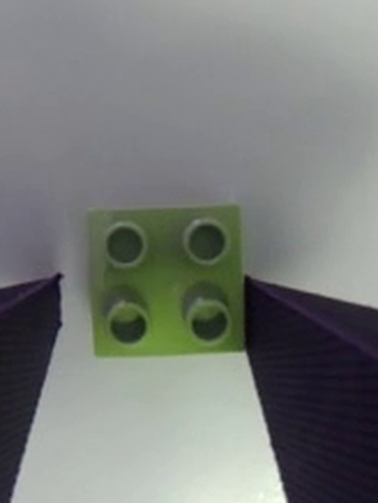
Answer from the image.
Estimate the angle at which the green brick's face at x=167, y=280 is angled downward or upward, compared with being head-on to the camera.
10° down
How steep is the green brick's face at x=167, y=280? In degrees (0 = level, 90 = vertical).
3°
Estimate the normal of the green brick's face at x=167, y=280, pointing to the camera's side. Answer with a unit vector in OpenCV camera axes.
x=0.03, y=0.13, z=-0.99
